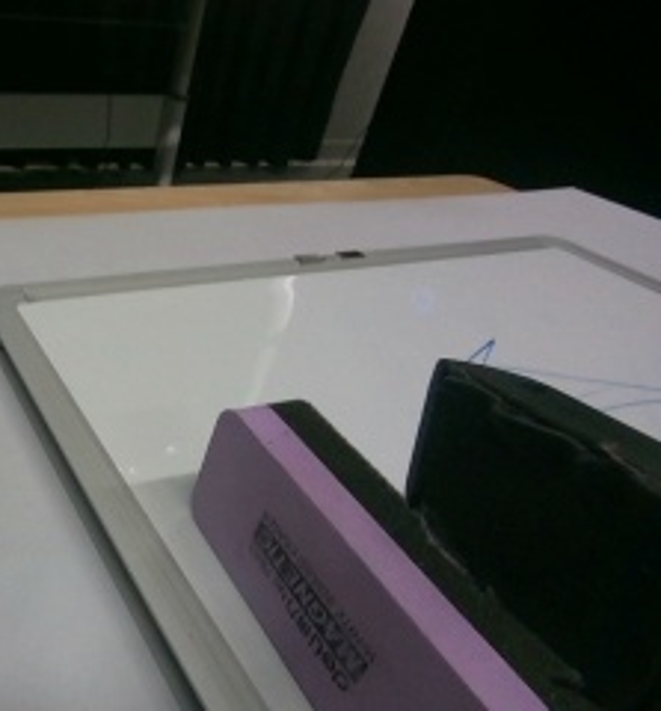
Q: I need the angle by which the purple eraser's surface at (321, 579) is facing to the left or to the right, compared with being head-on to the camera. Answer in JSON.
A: {"direction": "left", "degrees": 52}
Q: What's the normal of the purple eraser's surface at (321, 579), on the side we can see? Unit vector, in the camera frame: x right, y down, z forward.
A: [-0.75, 0.07, -0.66]
